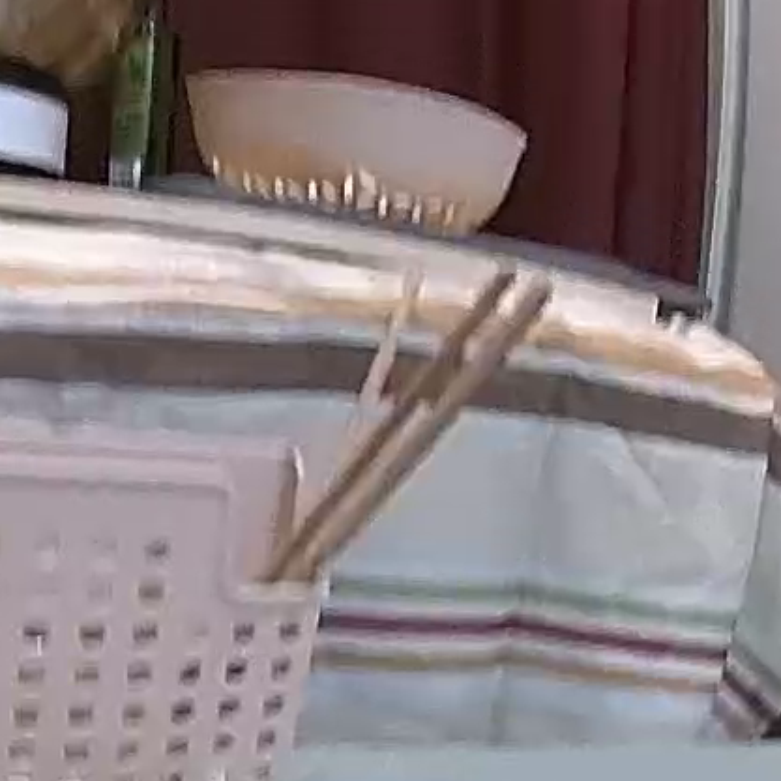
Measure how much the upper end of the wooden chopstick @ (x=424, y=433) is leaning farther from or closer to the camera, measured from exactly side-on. closer to the camera by 14°
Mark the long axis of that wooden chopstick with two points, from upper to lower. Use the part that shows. (x=547, y=283) and (x=296, y=582)
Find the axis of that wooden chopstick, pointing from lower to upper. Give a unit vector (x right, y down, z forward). (0.62, -0.75, -0.22)
